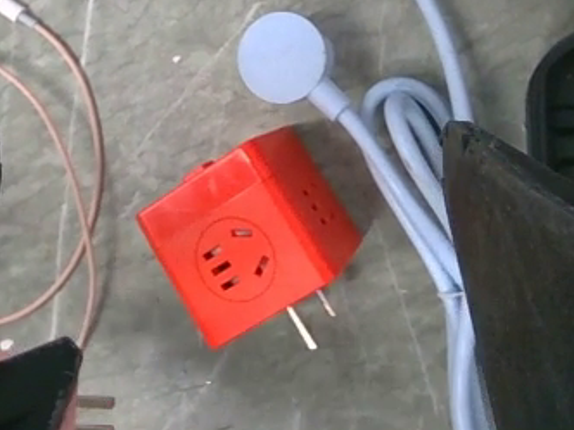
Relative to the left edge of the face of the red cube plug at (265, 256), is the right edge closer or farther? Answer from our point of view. Closer
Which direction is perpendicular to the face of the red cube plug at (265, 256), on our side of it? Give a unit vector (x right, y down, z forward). (-0.27, 0.21, -0.94)
